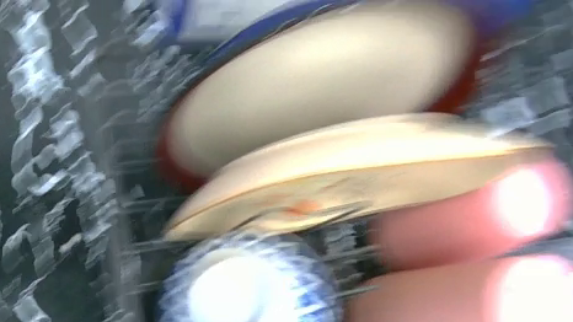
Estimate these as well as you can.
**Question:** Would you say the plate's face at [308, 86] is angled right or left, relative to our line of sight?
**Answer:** right

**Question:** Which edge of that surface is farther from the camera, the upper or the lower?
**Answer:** lower

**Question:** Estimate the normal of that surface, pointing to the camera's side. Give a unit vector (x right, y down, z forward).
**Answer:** (0.27, 0.86, -0.44)

